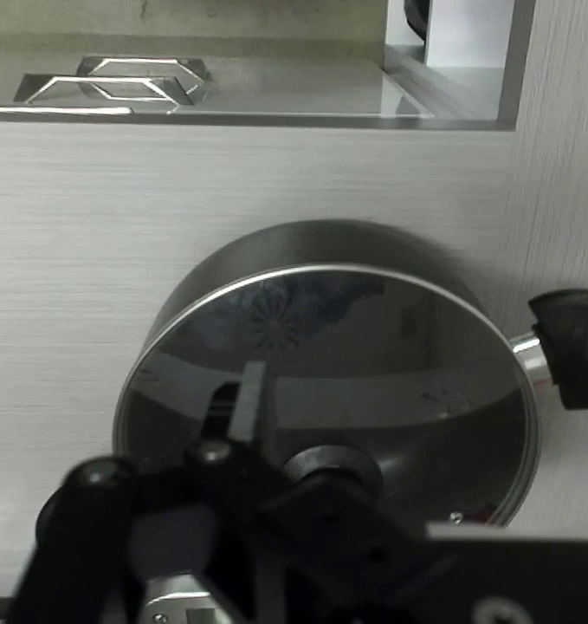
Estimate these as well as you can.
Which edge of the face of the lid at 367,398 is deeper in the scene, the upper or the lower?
lower
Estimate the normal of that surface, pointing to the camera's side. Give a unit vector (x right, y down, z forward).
(-0.03, 0.41, -0.91)
